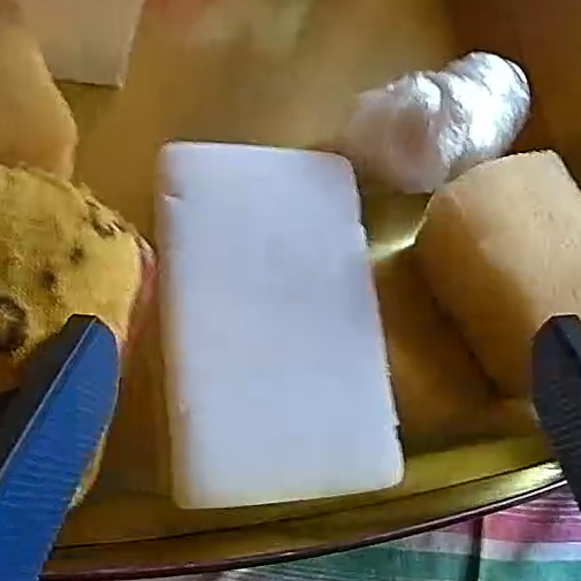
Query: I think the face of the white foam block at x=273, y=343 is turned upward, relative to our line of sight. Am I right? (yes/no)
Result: Yes
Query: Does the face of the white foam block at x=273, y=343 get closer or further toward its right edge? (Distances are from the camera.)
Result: Further
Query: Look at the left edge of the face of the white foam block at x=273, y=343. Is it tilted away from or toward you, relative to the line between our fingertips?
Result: Toward
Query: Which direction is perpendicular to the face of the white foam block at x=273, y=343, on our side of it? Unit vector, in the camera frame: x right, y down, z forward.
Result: (0.35, -0.33, -0.88)
